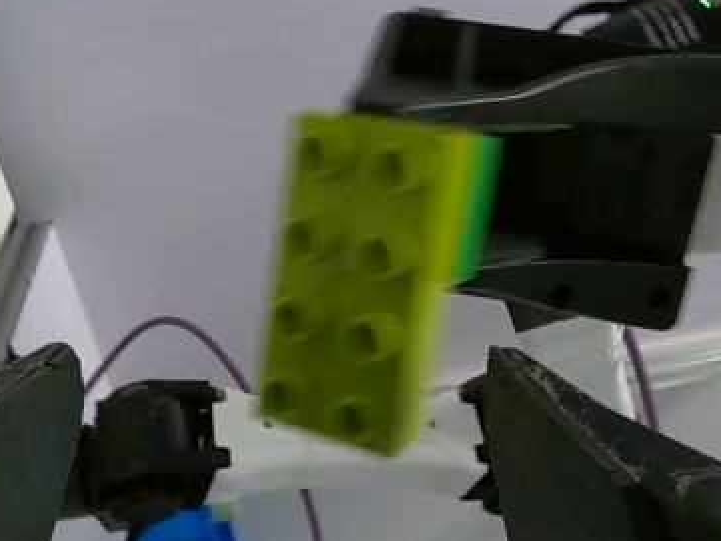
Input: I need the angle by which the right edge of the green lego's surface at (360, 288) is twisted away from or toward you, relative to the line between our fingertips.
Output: toward by 22 deg
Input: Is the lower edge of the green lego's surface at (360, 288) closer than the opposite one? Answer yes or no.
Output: no
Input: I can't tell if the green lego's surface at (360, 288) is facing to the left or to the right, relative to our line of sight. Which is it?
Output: left
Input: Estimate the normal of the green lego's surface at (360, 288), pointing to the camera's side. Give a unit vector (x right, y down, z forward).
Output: (-0.33, 0.13, -0.94)
